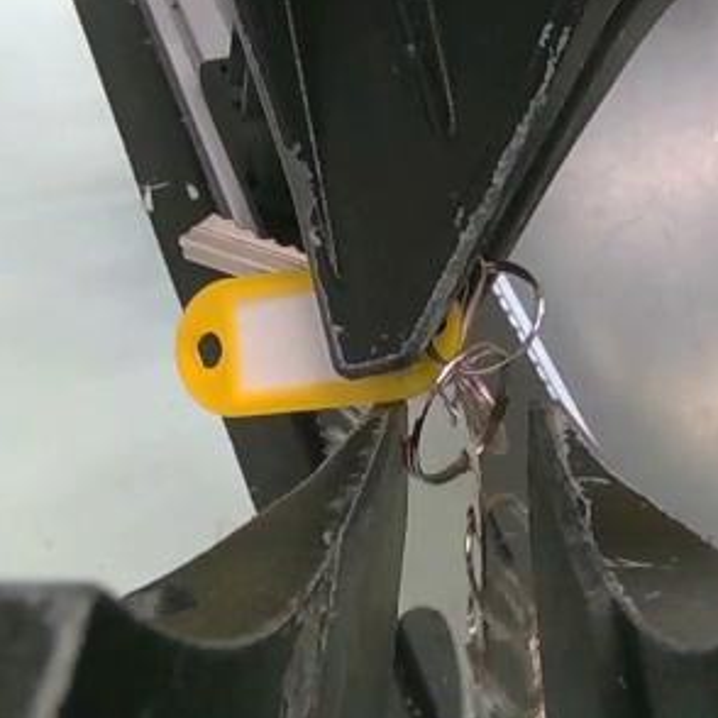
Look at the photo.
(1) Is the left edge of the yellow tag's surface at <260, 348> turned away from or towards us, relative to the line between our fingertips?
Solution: Away
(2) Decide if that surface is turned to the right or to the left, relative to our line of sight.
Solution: Left
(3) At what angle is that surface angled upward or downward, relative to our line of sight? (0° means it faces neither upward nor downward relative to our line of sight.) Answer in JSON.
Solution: {"direction": "down", "degrees": 6}
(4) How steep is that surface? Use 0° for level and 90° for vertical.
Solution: 49 deg
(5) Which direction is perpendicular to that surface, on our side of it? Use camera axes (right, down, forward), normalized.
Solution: x=-0.46, y=0.09, z=-0.89
